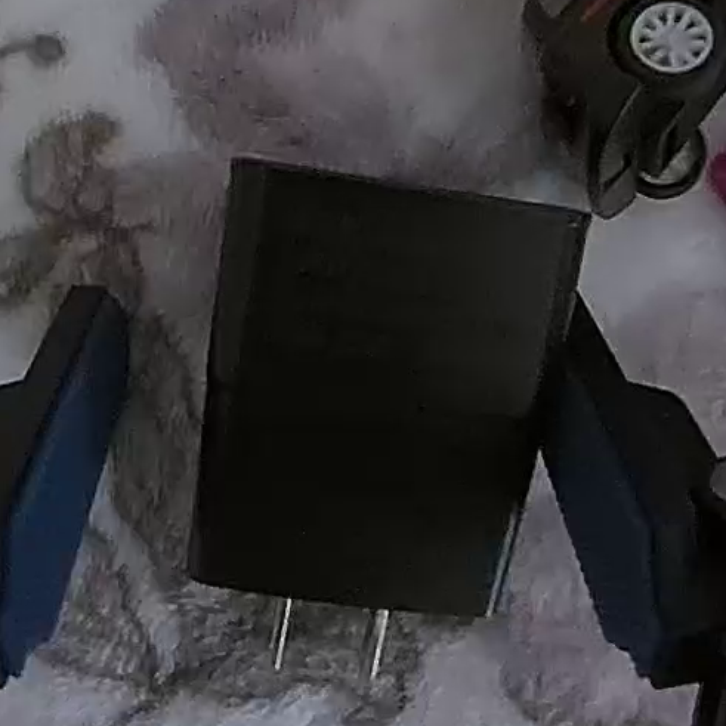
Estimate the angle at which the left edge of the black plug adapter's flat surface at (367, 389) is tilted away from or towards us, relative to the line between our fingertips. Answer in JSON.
{"direction": "away", "degrees": 2}
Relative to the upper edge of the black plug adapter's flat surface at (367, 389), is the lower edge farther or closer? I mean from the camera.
Farther
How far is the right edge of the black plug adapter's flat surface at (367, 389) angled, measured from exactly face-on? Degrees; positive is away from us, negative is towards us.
2
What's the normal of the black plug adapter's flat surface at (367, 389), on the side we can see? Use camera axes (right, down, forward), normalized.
[0.02, 0.20, -0.98]
